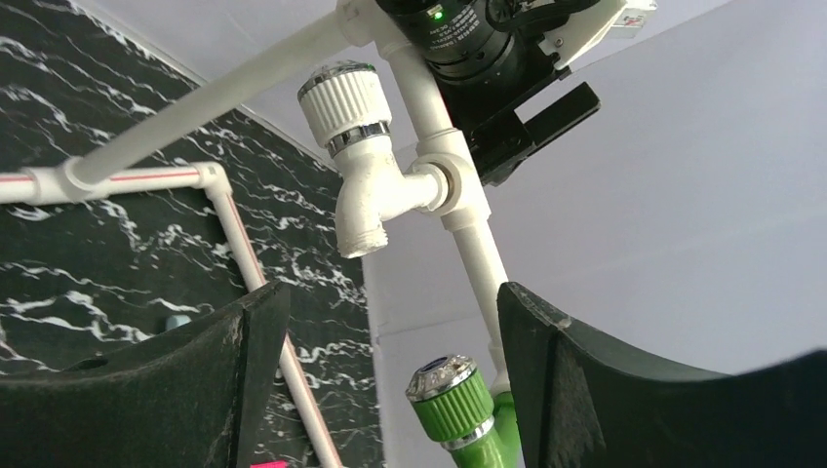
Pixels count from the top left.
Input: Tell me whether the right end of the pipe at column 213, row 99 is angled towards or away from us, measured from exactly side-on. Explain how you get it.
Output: Ends: right column 343, row 26; left column 65, row 183
Axis, left to right (right, down, forward): (0.89, -0.29, -0.35)
Result: Towards us
